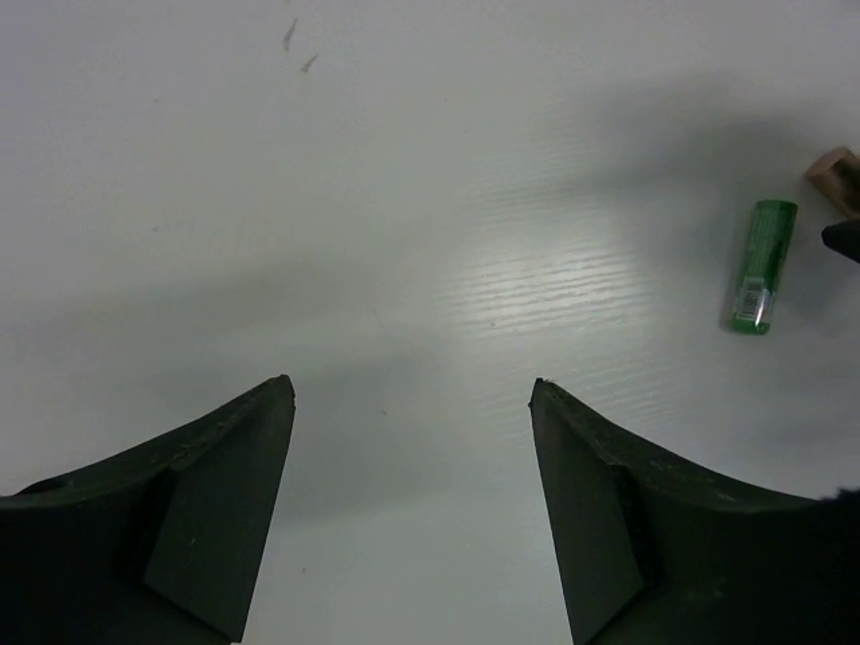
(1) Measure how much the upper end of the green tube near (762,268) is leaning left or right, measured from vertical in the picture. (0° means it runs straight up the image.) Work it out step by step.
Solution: Ends: upper (778,200); lower (747,333)
Result: 13° right
